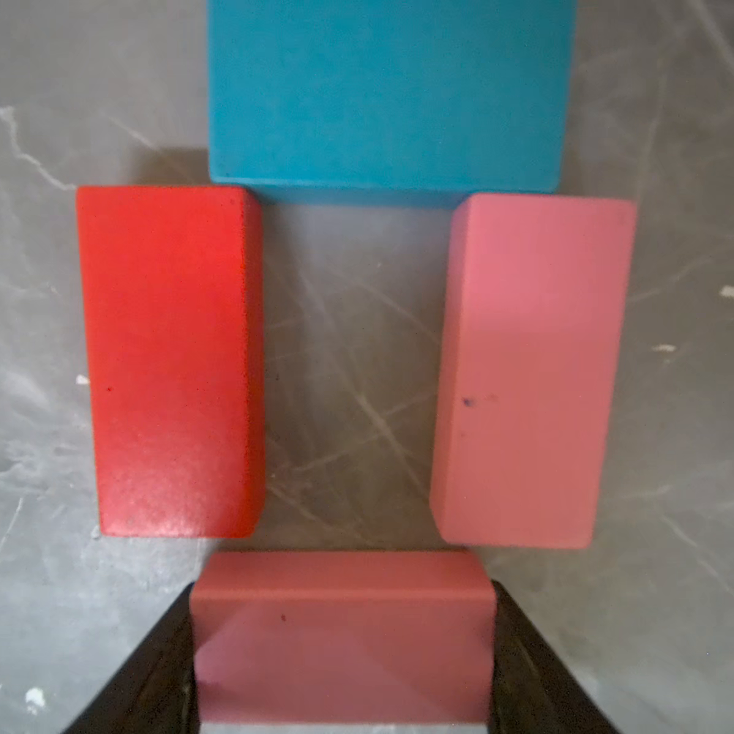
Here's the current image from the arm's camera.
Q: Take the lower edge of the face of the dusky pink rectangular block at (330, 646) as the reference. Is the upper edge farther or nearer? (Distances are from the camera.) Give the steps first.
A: Normal (right, down, forward): [0.06, 0.12, -0.99]
Result: Nearer
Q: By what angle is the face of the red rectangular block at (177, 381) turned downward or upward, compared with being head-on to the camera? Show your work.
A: Normal (right, down, forward): [0.07, 0.16, -0.98]
Result: Downward by 12°
